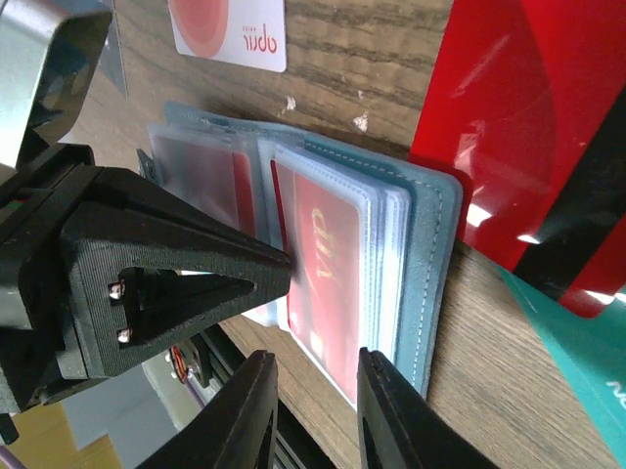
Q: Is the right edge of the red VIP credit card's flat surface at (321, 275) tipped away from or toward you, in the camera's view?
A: toward me
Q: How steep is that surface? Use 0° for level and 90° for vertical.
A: 6 degrees
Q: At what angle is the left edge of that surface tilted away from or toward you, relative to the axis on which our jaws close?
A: 54 degrees away from me
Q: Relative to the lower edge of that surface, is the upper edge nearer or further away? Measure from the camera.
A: nearer
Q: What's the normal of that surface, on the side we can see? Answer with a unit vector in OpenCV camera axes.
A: x=-0.82, y=0.33, z=-0.47
